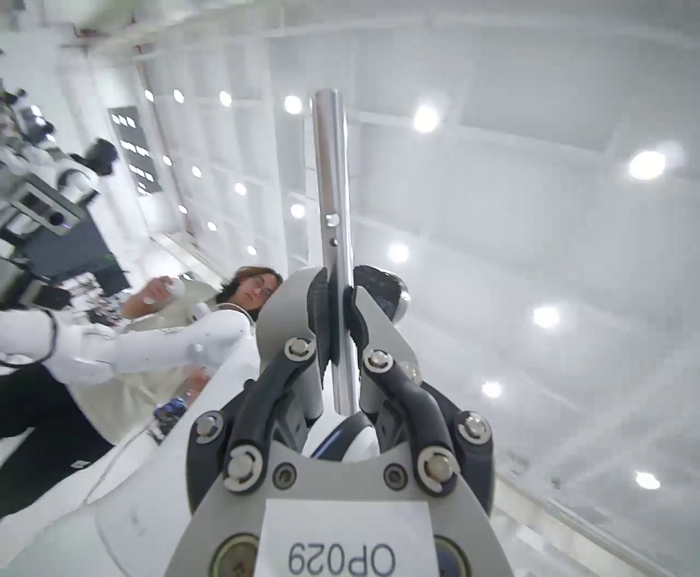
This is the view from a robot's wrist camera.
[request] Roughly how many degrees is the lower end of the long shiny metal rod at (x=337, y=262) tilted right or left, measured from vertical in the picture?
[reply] right by 3°
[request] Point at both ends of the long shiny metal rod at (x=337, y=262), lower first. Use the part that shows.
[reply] (x=345, y=415) and (x=328, y=89)
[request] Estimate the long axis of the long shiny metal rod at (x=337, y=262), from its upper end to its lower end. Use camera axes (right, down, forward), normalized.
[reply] (0.05, 0.99, 0.16)
